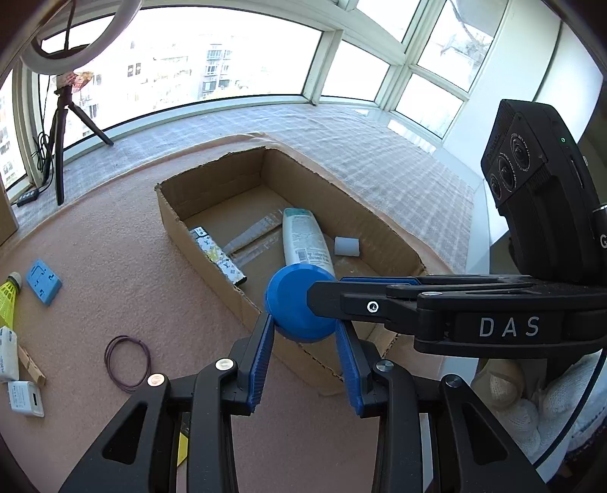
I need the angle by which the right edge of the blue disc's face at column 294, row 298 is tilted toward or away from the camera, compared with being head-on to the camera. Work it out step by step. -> Normal (right, down, forward): x=0.11, y=-0.52, z=-0.85
Result: away by 4 degrees
